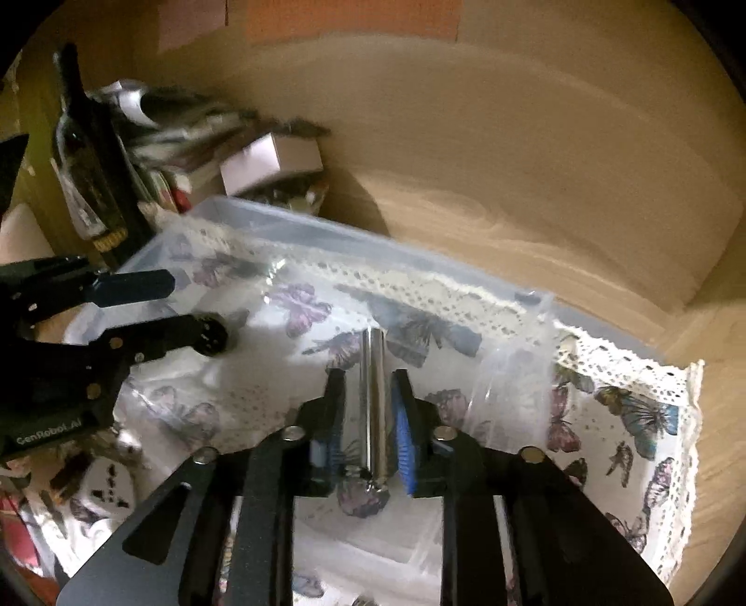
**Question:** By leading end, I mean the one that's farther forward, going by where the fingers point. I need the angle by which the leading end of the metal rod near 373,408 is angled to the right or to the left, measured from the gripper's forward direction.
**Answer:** 1 degree left.

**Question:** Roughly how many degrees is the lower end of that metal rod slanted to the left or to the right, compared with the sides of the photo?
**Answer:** 2 degrees right.

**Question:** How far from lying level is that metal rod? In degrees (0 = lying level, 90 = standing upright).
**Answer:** 3 degrees.

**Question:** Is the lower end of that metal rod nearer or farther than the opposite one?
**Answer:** Nearer.

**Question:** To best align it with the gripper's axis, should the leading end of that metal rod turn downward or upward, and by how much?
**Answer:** Turn it 33 degrees down.

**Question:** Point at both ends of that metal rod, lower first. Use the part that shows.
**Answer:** 376,489 and 370,327

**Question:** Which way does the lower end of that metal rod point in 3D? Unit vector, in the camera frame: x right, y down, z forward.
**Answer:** (0.04, 0.73, -0.68)

